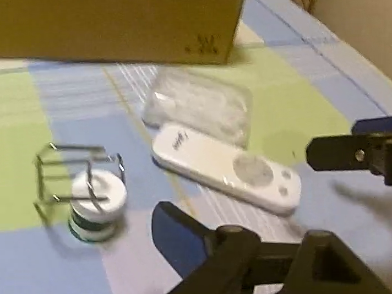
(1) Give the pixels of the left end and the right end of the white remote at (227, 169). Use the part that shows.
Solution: (153, 138) and (300, 200)
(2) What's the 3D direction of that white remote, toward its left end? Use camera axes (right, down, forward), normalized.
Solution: (-0.92, -0.38, 0.06)
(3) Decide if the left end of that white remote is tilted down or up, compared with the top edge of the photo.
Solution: Up.
